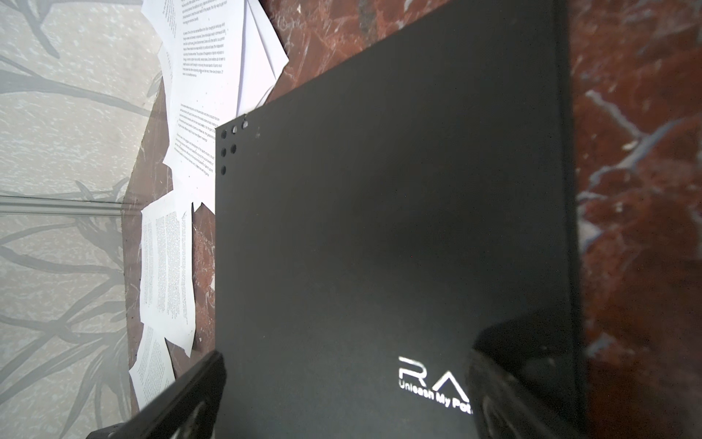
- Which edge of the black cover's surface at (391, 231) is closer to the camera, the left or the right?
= Right
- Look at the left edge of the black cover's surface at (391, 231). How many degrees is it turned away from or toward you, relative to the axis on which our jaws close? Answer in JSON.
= {"direction": "away", "degrees": 40}
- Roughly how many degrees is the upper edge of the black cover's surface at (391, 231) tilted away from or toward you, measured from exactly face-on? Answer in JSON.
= {"direction": "none", "degrees": 0}
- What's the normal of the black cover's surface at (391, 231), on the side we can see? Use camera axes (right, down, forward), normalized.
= x=-0.61, y=-0.03, z=-0.79
